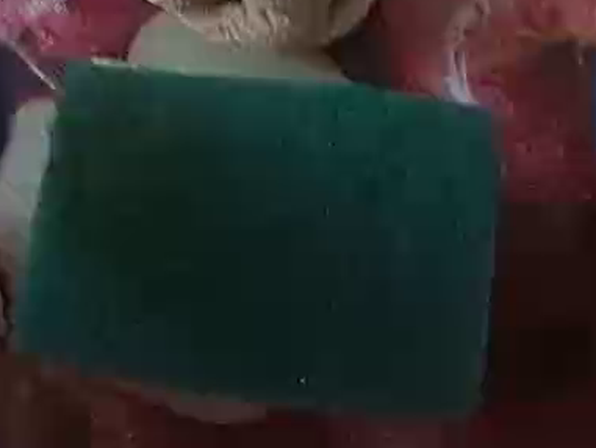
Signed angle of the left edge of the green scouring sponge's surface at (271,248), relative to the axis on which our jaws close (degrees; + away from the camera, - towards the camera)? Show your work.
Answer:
Normal (right, down, forward): (-0.13, -0.10, -0.99)
Line between the fingertips: (1.00, 0.00, 0.00)
Result: 7
